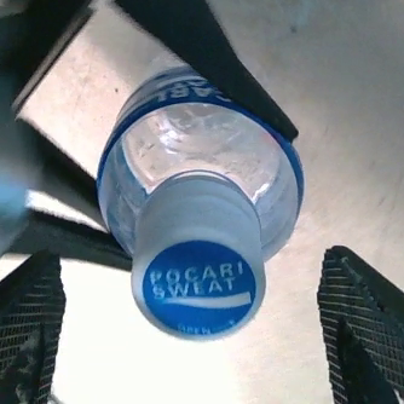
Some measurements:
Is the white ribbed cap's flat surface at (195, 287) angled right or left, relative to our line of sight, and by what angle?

Right by 2 degrees

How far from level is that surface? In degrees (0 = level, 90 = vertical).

13 degrees

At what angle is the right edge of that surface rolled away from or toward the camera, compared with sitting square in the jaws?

Away by 2 degrees

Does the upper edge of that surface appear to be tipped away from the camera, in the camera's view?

No

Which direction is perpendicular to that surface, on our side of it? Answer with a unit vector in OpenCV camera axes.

[0.04, 0.30, -0.95]

